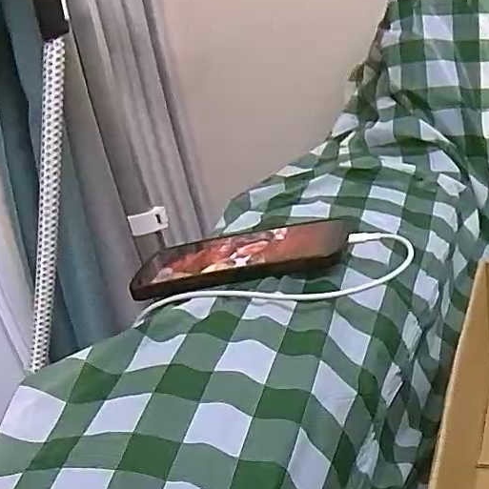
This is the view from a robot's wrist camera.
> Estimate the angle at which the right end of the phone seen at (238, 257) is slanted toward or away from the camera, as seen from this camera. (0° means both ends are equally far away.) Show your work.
Ends: right (350, 239); left (128, 282)
Axis, left to right (right, down, forward): x=0.96, y=-0.16, z=-0.21
Result: toward by 13 degrees
